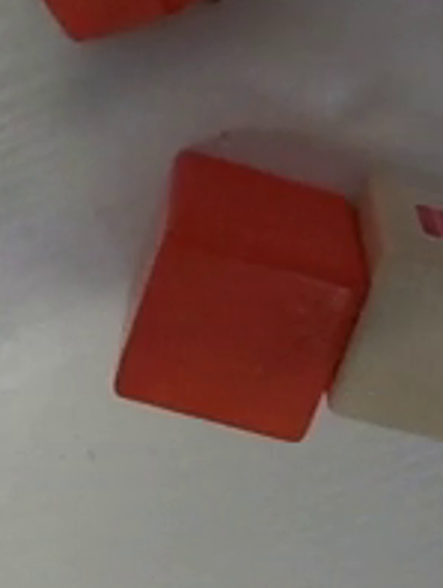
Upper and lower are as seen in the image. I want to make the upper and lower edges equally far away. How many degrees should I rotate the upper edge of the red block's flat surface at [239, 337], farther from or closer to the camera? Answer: turn it farther from the camera by 31°
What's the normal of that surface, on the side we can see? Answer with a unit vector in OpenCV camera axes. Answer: [-0.05, 0.48, -0.88]
